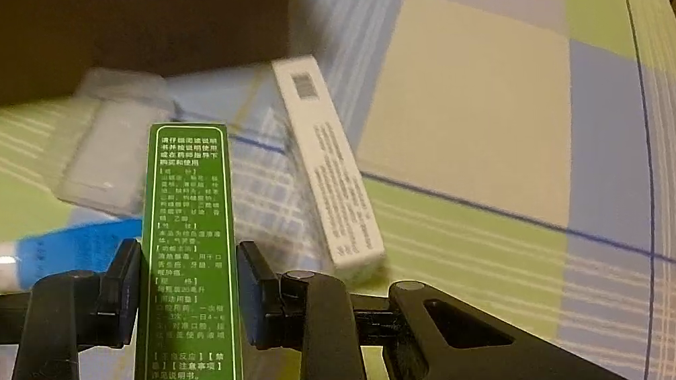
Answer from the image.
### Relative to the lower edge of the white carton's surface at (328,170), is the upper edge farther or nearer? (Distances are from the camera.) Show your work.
Normal (right, down, forward): x=0.11, y=-0.45, z=-0.89
Result: farther

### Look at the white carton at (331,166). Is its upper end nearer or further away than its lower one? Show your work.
Ends: upper (292,55); lower (365,279)
Axis, lower to upper (right, down, forward): x=-0.28, y=-0.87, z=0.41
Result: further away

